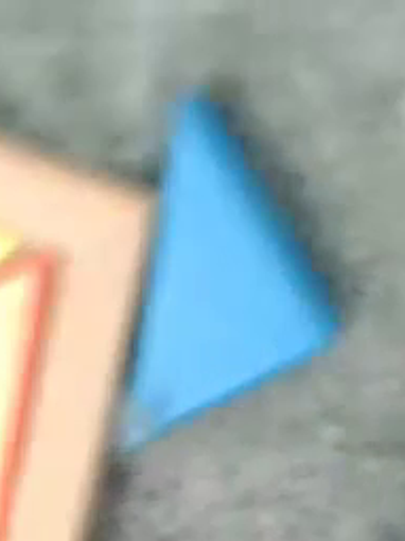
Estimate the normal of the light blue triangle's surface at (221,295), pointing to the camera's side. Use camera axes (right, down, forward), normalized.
(-0.24, 0.21, -0.95)
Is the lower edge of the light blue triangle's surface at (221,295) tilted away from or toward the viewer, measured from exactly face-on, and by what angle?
Away from the viewer by 14°
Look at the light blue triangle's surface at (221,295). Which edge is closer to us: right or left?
The right edge
